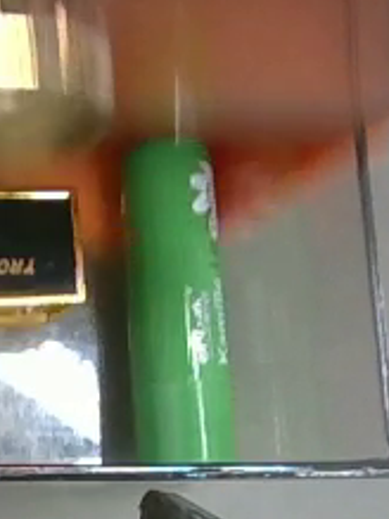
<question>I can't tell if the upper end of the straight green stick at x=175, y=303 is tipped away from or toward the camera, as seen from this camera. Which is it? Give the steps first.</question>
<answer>Ends: upper x=158, y=140; lower x=191, y=463
Axis, lower to upper (right, down, forward): x=-0.12, y=-0.97, z=0.22
Result: Away</answer>
